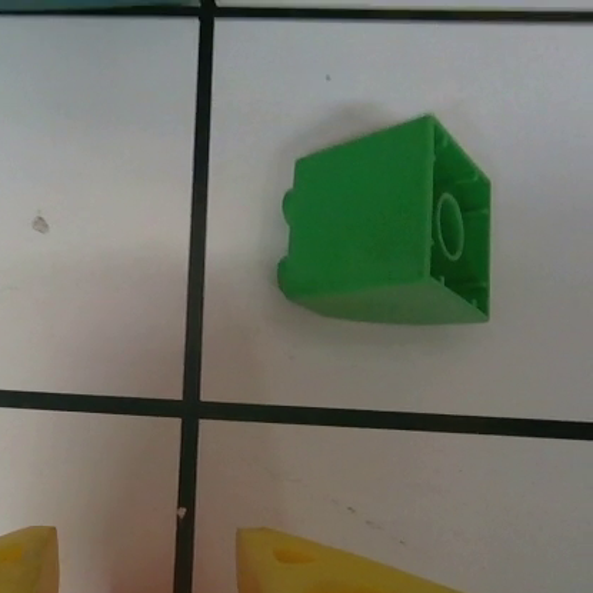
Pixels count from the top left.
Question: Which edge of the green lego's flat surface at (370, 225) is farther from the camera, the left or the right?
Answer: the left edge

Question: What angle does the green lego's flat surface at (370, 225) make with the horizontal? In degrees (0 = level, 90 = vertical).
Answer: 45°

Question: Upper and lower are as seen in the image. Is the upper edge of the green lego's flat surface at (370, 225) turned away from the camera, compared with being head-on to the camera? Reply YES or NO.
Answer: YES

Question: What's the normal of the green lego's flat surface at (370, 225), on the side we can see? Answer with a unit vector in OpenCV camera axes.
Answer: (-0.54, -0.25, -0.80)

